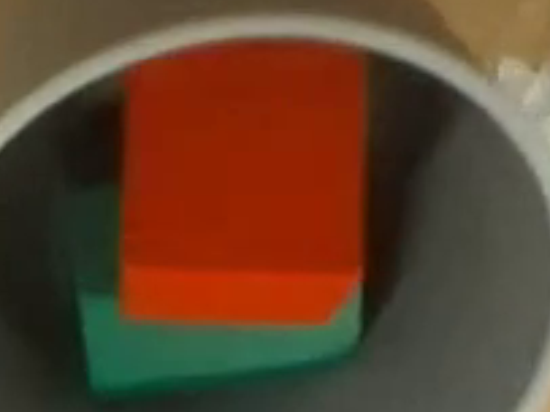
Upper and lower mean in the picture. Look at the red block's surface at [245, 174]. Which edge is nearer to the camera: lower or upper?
lower
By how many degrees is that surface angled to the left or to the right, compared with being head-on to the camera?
3° right
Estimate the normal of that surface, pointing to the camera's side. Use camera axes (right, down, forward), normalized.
[0.07, -0.31, -0.95]
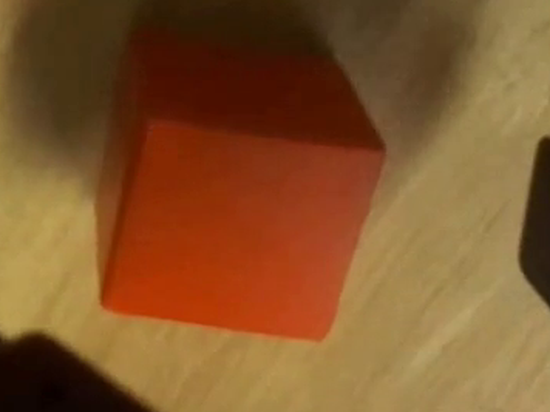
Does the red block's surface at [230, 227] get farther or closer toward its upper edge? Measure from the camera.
closer
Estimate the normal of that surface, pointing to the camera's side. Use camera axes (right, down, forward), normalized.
[0.17, 0.52, -0.84]
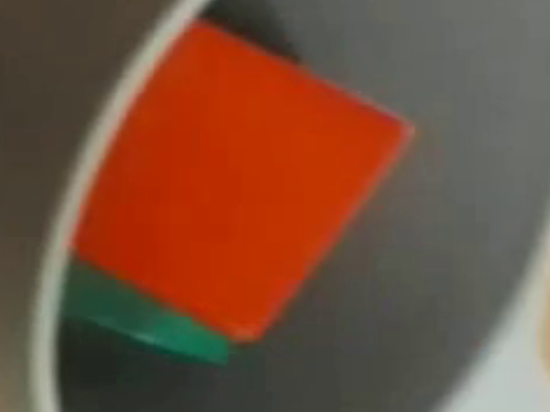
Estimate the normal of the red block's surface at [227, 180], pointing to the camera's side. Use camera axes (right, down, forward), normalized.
[-0.01, 0.08, -1.00]
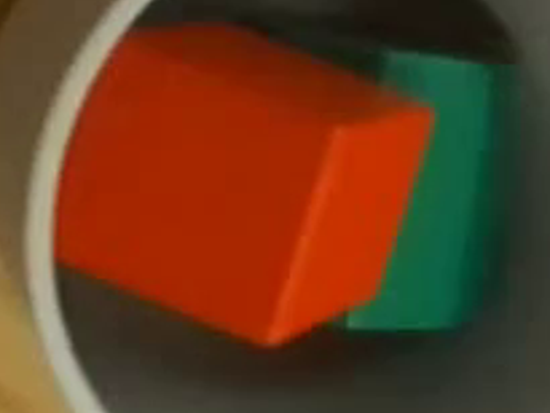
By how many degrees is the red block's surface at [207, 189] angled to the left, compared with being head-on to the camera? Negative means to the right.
30
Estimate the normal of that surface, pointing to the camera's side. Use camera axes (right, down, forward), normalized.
[-0.47, 0.13, -0.88]
